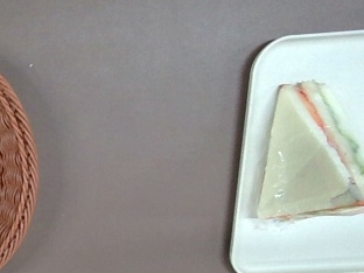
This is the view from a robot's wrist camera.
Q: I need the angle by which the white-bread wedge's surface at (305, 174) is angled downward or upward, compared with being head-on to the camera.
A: 2° up.
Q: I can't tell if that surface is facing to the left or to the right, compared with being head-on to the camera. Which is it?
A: Left.
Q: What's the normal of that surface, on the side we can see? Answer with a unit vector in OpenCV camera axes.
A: x=-0.86, y=-0.04, z=-0.51
